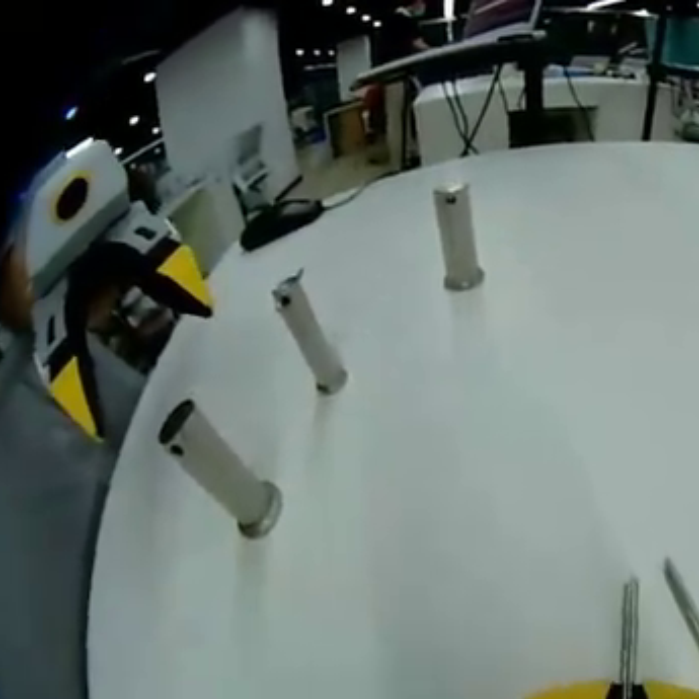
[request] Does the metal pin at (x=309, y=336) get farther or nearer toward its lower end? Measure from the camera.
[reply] farther
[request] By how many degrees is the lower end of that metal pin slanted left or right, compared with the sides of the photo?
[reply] 28 deg right
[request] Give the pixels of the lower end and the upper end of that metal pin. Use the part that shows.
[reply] (x=339, y=390) and (x=282, y=283)
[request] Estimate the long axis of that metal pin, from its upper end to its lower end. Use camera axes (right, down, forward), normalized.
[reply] (0.41, 0.74, 0.54)
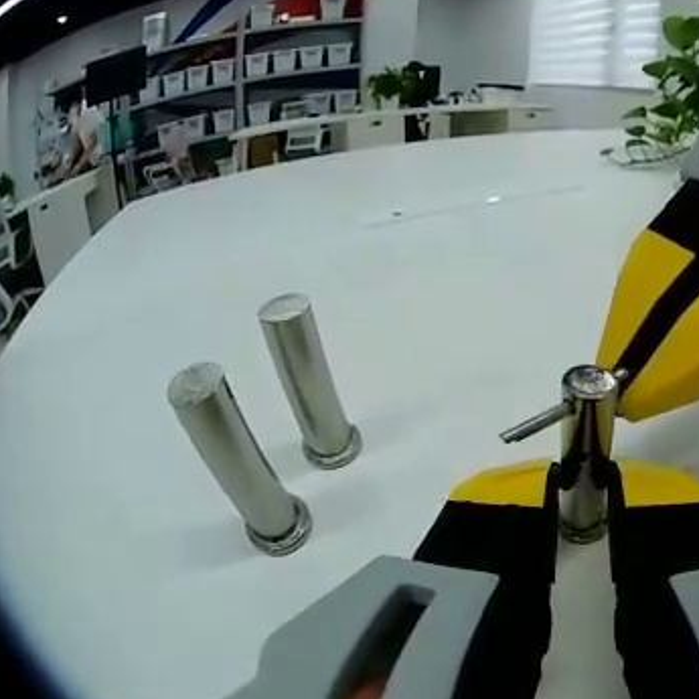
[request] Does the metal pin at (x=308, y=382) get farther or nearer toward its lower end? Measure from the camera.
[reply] farther
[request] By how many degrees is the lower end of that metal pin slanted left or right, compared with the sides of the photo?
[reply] 18 deg right
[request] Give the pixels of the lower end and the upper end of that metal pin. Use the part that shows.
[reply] (x=340, y=466) and (x=283, y=295)
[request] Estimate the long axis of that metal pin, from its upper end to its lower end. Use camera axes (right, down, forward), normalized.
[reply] (0.20, 0.84, 0.51)
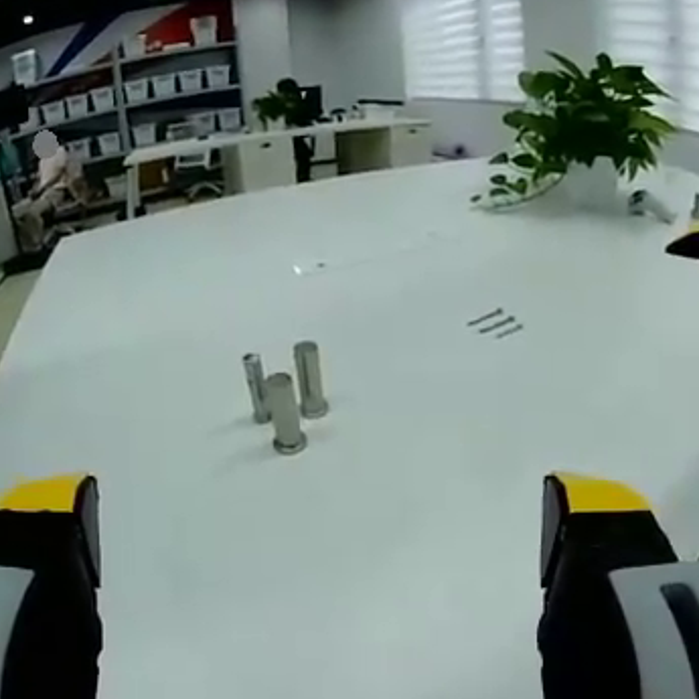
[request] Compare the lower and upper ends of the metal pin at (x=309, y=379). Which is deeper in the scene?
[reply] lower
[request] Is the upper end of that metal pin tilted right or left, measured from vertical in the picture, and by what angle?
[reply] 8 deg left
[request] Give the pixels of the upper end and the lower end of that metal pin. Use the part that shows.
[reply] (x=304, y=341) and (x=315, y=418)
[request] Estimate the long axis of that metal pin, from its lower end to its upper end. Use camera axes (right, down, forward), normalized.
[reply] (-0.07, -0.84, -0.54)
